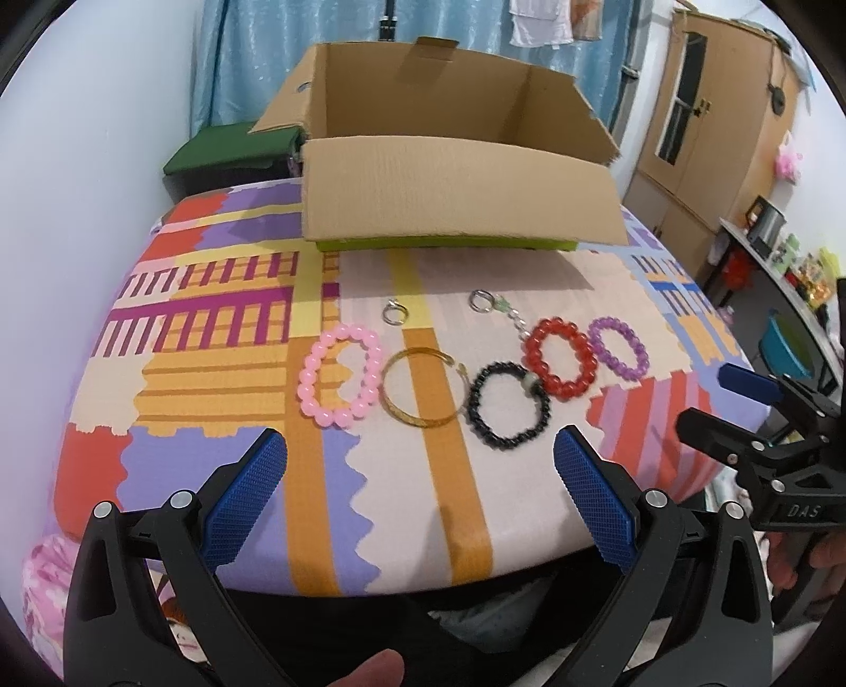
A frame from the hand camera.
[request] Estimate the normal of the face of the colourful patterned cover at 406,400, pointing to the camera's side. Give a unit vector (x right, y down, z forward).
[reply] [0.10, -0.62, -0.78]
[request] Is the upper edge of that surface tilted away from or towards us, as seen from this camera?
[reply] away from us
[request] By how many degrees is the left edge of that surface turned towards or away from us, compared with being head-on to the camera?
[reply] 4° towards us
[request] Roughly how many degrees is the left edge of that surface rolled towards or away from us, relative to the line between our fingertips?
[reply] 4° towards us
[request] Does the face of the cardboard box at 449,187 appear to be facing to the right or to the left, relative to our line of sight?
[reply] to the right
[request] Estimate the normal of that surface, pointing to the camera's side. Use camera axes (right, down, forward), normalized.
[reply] [0.19, -0.02, -0.98]
